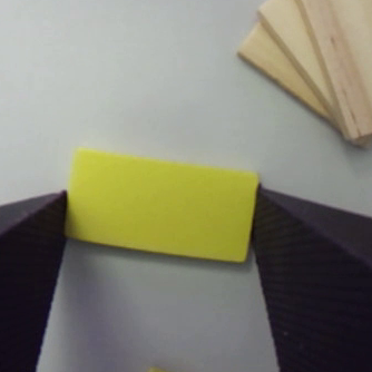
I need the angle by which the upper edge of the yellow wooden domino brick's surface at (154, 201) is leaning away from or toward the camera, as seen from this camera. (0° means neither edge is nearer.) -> 4 degrees toward the camera
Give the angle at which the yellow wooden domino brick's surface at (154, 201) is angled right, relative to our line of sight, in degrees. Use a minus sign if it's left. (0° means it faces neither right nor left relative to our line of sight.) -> -4
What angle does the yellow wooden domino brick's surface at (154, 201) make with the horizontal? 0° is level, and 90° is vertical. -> 4 degrees
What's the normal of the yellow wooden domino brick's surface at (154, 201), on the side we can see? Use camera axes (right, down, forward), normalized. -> [-0.01, 0.05, -1.00]
